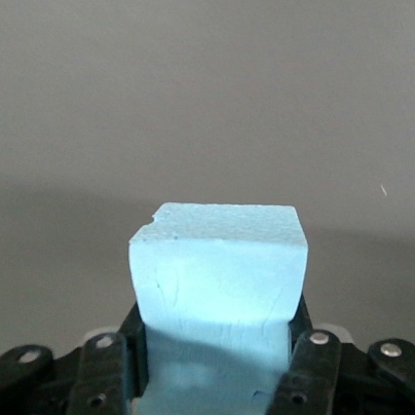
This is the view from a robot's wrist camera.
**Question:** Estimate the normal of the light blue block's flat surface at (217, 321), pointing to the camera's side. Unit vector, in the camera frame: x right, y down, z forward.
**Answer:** [-0.11, 0.21, -0.97]

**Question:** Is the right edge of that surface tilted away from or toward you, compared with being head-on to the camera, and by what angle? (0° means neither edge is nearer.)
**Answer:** 5° toward me

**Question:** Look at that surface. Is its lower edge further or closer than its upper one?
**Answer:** Further

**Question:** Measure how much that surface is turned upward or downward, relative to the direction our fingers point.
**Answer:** 2° downward

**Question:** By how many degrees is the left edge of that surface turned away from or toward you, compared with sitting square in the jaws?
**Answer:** 1° away from me

